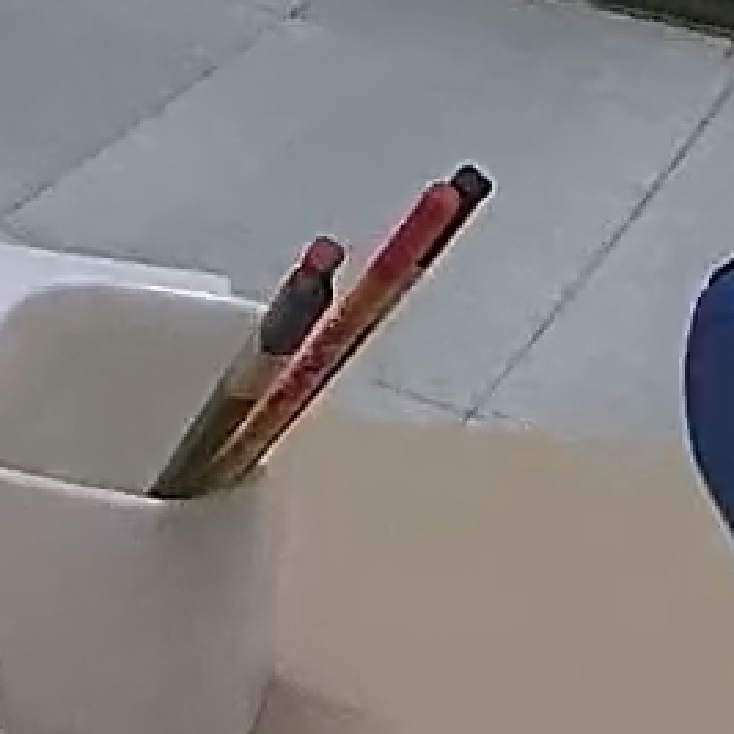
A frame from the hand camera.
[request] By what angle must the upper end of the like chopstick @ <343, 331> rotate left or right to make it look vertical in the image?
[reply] Turn it left by 40 deg.
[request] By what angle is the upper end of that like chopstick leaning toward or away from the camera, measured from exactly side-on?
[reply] Toward by 47 deg.
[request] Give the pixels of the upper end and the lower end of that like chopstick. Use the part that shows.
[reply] <475, 168> and <207, 490>
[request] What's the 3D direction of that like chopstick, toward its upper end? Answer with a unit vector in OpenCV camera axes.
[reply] [0.45, -0.52, -0.73]
